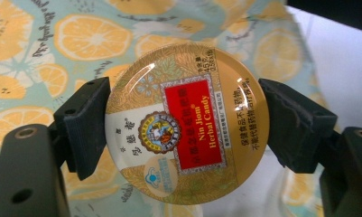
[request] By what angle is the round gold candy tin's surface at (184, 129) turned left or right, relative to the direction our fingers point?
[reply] left by 1 deg
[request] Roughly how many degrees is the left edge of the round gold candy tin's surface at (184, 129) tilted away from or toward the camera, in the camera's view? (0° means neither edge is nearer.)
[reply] toward the camera by 3 deg
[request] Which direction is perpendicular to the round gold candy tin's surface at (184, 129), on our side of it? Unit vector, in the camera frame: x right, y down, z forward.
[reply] x=0.03, y=0.03, z=-1.00
